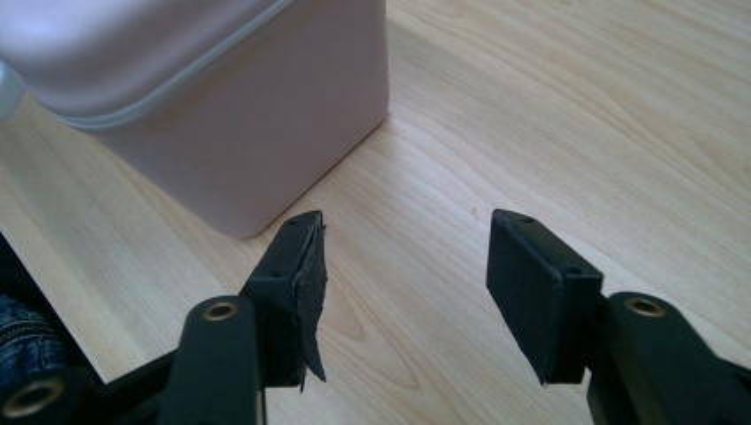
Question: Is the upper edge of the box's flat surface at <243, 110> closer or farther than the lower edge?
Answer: closer

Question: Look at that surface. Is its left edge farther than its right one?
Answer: no

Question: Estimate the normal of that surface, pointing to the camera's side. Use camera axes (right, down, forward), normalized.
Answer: x=0.72, y=0.62, z=-0.30

